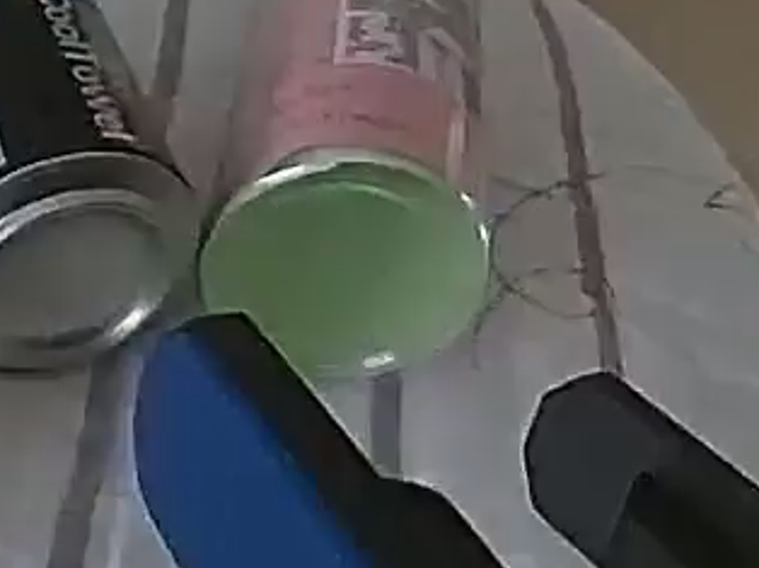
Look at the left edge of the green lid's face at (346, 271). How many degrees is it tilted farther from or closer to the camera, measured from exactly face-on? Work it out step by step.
Normal (right, down, forward): x=0.00, y=0.65, z=-0.76
Result: 1° farther from the camera
